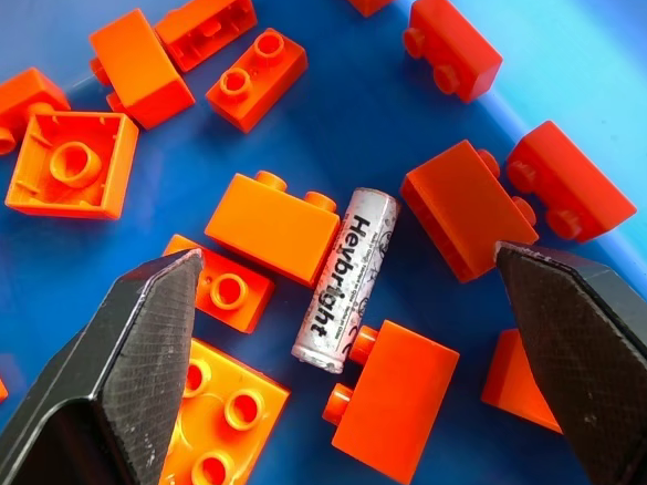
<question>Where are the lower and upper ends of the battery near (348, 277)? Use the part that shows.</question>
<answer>(315, 366) and (381, 191)</answer>
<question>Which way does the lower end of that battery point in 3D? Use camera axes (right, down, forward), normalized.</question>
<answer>[-0.36, 0.91, -0.20]</answer>
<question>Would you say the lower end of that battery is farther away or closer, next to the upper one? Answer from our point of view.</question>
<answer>Closer</answer>
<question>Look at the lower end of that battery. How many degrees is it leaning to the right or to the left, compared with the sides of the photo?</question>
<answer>To the left by 21°</answer>
